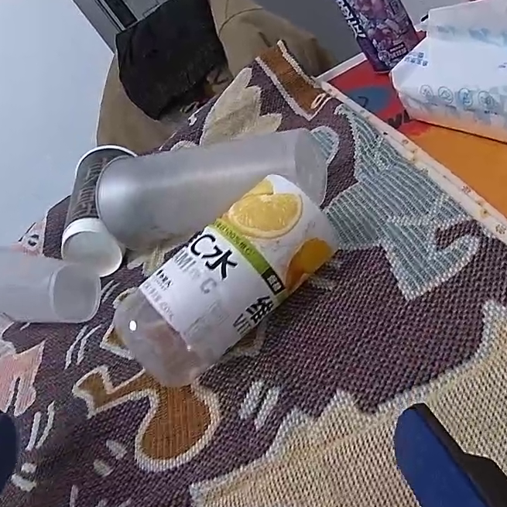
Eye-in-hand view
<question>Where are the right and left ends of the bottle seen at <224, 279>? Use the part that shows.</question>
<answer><309, 196> and <138, 362></answer>
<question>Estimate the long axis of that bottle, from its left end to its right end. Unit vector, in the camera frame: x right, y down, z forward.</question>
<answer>[0.71, -0.69, 0.14]</answer>
